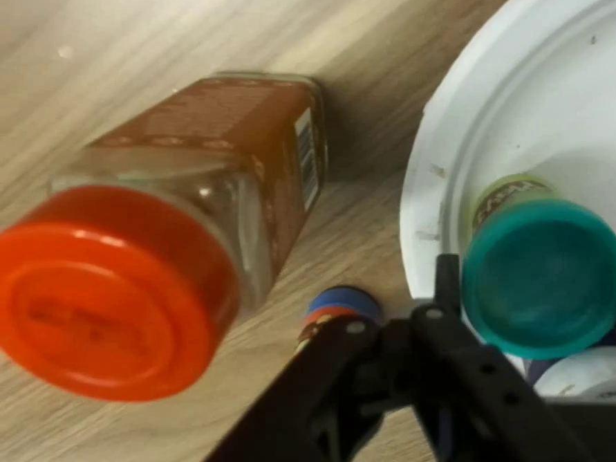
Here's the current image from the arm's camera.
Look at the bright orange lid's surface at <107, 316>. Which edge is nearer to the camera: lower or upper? Upper
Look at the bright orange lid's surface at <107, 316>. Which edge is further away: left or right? Left
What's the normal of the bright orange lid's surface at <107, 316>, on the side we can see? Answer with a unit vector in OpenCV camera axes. x=-0.22, y=0.49, z=-0.84
